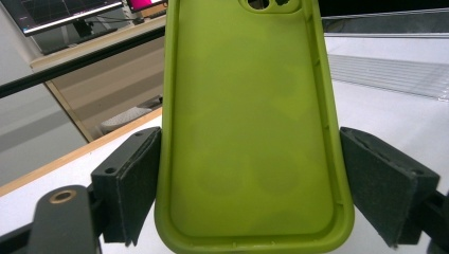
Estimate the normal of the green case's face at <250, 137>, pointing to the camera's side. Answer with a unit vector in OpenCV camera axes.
(-0.01, -0.19, -0.98)

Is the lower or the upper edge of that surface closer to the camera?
the lower edge

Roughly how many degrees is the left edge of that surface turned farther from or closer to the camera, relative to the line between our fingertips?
0°

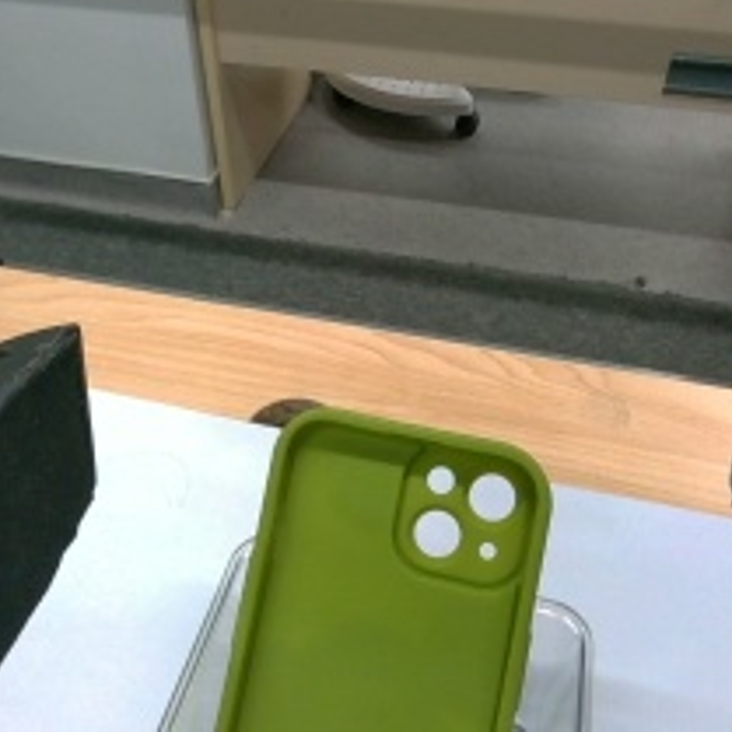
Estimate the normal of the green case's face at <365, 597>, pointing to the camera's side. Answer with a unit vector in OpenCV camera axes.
(-0.10, -0.11, -0.99)

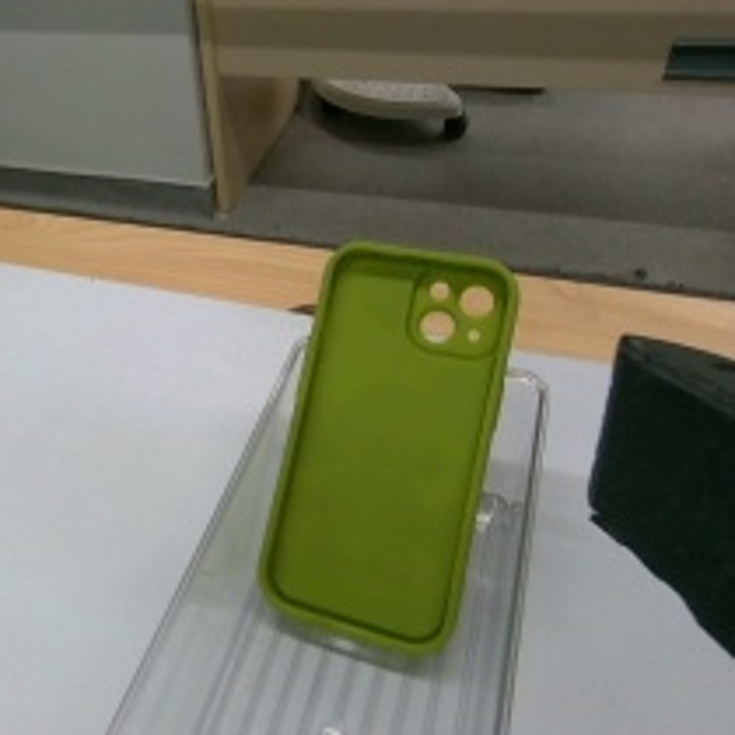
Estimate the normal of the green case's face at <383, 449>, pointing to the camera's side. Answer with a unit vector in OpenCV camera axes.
(-0.08, -0.15, -0.99)

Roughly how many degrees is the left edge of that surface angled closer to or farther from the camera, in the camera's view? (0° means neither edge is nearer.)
farther from the camera by 4°

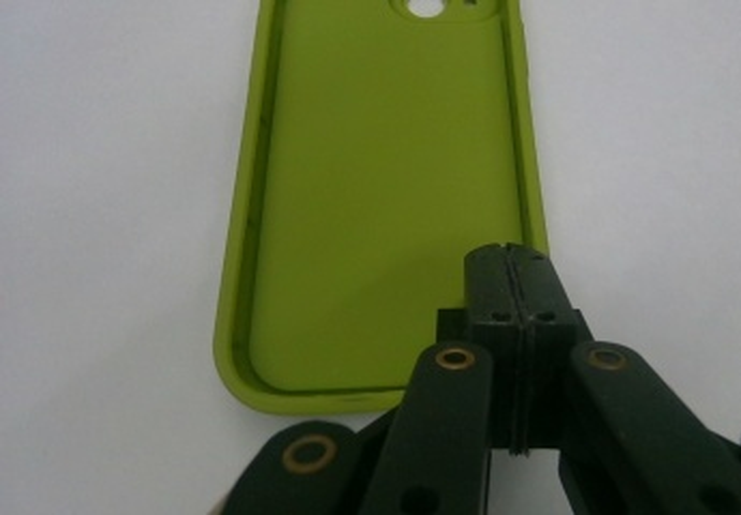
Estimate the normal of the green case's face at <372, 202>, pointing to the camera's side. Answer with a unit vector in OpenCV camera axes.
(-0.12, -0.33, -0.94)

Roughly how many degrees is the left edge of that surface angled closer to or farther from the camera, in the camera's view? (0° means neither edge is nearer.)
farther from the camera by 7°

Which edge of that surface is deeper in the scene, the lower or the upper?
the upper edge

